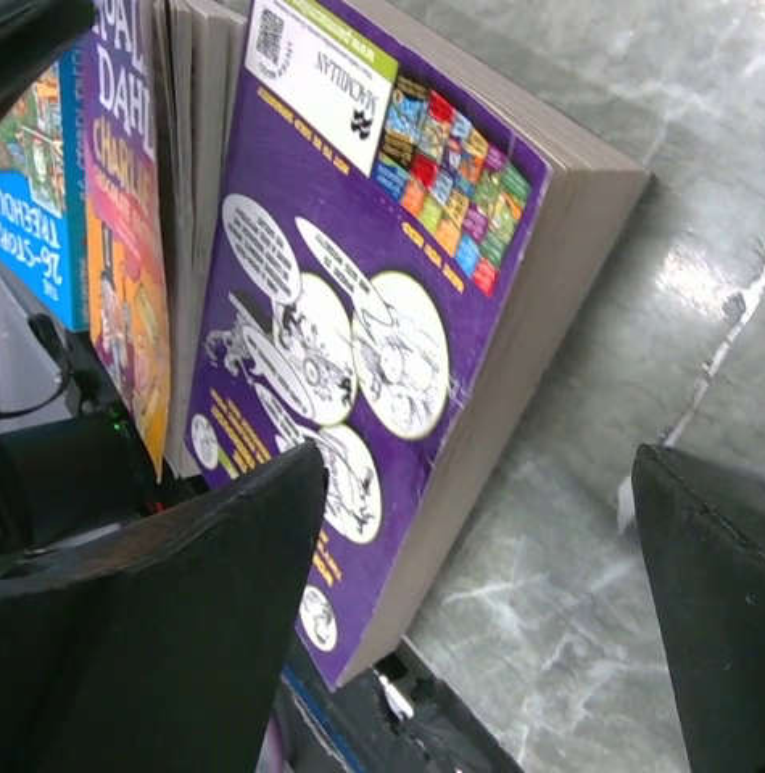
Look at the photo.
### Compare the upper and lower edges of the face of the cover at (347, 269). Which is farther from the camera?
Lower.

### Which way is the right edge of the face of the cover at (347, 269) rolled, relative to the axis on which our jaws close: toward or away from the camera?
Toward.

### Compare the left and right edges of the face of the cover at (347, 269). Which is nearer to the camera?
Right.

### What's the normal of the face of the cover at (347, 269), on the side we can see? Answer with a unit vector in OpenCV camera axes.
(-0.79, 0.21, -0.57)

